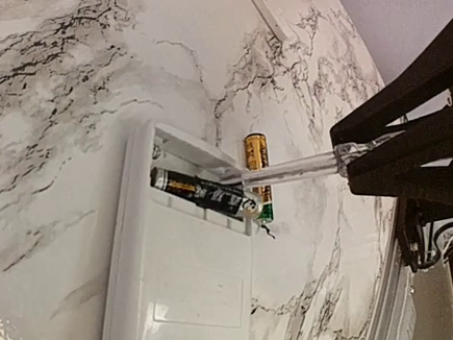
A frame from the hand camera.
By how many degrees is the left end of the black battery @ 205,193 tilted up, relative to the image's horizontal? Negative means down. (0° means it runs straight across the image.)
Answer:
18
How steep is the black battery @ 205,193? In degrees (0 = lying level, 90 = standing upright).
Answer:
9°.
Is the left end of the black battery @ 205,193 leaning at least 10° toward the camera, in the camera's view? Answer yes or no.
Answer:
Yes.
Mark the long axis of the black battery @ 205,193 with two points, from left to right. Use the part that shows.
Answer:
149,175 and 261,211
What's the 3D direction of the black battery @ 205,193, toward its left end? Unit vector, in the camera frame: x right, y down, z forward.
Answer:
[-0.79, -0.30, -0.54]
